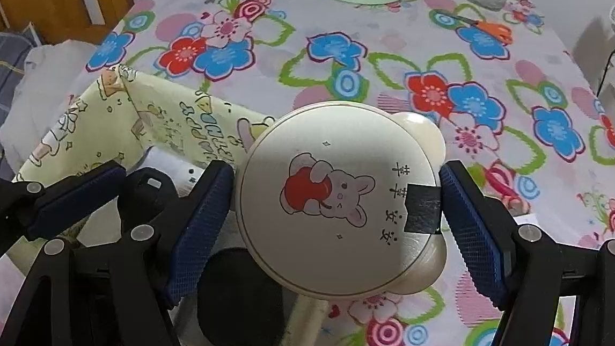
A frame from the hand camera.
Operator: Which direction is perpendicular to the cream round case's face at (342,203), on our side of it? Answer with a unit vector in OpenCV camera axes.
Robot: (-0.09, -0.24, -0.97)
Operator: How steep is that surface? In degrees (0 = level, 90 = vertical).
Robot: 17°
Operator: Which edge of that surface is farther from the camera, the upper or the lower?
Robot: The upper edge
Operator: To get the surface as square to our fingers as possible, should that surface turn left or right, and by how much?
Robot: Turn it 2° right
